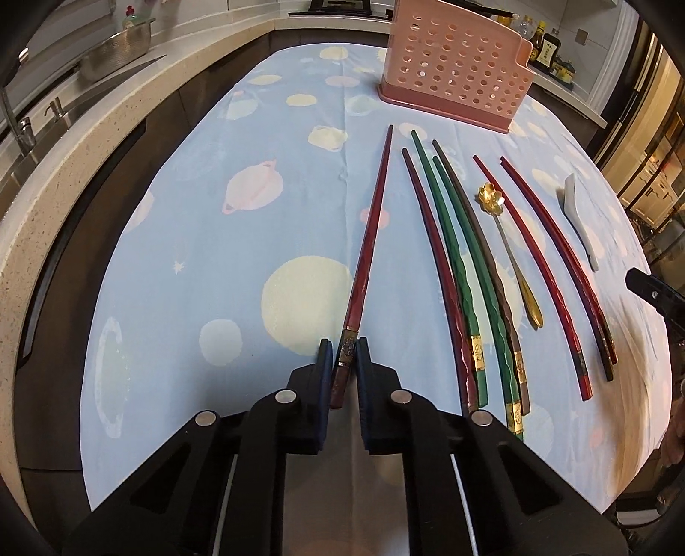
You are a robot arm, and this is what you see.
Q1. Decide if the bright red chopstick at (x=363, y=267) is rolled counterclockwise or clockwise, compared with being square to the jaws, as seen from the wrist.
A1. Clockwise

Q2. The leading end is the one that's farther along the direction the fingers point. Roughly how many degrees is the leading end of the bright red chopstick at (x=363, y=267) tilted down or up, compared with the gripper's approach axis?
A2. 46 deg up

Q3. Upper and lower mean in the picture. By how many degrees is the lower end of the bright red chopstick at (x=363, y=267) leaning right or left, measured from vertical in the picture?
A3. 12 deg left

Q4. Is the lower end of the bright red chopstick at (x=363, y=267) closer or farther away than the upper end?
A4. Closer

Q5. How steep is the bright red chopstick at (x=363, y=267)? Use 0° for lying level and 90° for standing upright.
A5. 0 deg

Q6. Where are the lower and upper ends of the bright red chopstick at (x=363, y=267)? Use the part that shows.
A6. (x=332, y=408) and (x=391, y=125)

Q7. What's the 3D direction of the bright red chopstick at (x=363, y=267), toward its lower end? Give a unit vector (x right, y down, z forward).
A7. [-0.21, 0.86, -0.46]

